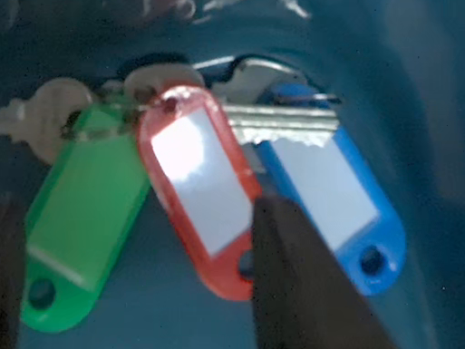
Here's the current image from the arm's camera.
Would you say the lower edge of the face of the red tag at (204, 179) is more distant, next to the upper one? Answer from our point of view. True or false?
true

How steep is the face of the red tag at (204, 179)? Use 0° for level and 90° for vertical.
6°

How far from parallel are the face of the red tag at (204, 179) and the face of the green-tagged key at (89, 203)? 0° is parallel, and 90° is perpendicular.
6°

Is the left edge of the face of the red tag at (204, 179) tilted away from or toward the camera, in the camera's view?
toward

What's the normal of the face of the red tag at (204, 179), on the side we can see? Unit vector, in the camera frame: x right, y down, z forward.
(0.29, 0.14, -0.95)

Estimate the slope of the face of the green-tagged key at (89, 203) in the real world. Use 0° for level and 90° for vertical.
0°

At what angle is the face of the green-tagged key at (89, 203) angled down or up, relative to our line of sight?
5° down

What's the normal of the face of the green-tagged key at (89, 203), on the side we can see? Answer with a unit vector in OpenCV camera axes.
(0.30, 0.03, -0.95)

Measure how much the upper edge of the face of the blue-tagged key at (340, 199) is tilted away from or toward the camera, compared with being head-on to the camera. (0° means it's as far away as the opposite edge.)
5° toward

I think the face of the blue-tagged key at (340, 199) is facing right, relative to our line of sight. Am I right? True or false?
true

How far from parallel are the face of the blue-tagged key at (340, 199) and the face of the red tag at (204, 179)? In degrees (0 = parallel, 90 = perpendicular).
7°

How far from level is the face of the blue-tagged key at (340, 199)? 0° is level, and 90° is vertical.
6°

